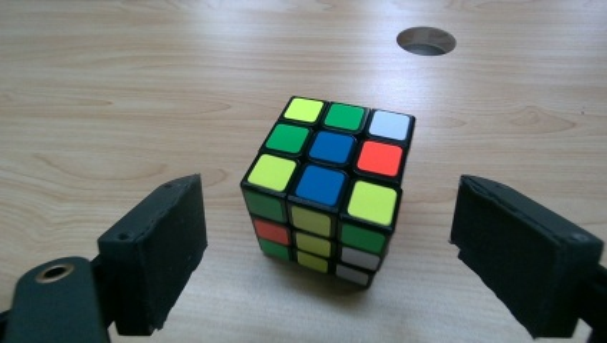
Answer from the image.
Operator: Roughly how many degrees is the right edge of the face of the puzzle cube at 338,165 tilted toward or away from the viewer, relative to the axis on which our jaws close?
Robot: 5 degrees toward the viewer.
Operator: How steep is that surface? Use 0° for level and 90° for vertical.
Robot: 3 degrees.
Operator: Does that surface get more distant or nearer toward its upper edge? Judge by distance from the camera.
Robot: More distant.
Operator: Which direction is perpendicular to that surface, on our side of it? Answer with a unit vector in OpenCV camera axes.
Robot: [-0.08, -0.58, -0.81]
